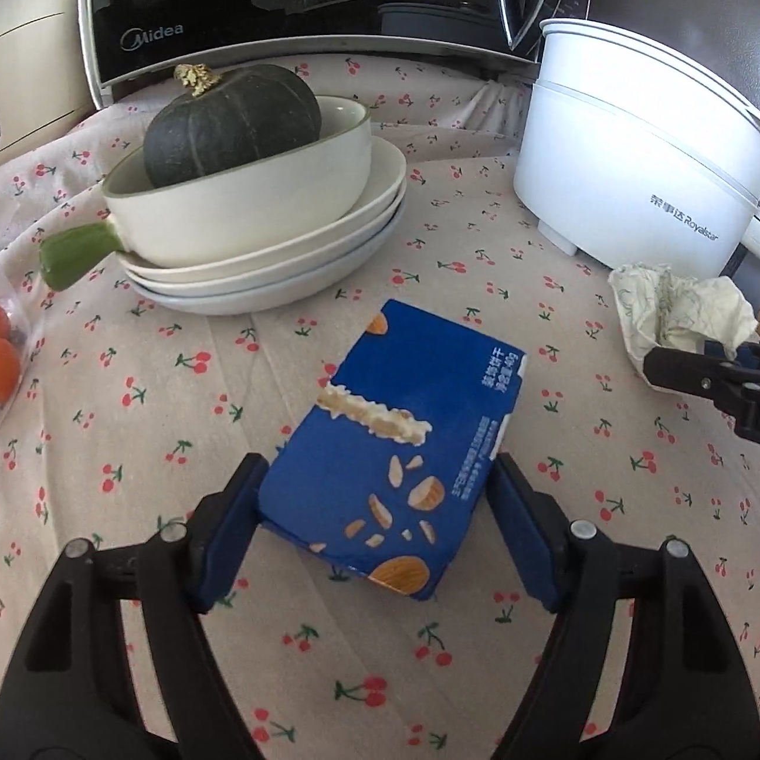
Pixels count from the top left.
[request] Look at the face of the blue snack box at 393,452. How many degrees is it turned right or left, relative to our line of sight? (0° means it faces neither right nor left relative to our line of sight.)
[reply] 0°
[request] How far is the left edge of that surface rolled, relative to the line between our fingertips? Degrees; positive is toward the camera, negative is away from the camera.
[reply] -3
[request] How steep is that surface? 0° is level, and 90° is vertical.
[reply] 7°
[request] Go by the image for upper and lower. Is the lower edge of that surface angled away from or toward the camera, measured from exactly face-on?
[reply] toward
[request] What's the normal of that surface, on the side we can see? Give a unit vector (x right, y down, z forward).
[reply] (-0.03, -0.52, -0.85)
